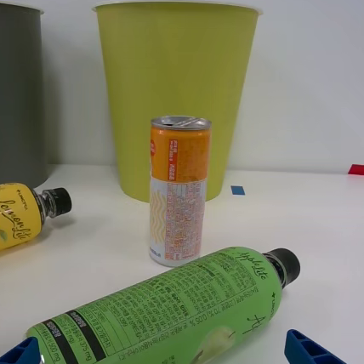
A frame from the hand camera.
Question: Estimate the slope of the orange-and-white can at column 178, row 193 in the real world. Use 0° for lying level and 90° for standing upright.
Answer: 88°

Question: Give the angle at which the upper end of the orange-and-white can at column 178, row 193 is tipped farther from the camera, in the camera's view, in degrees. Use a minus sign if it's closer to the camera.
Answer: -22

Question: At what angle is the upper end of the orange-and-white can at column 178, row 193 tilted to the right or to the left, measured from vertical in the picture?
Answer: right by 5°

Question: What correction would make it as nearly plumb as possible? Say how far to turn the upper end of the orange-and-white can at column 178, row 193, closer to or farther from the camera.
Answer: 0°

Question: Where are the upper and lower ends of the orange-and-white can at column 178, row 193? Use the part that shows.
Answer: column 185, row 116 and column 172, row 266

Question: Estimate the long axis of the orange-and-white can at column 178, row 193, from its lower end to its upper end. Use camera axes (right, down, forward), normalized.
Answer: (0.08, -0.94, -0.33)

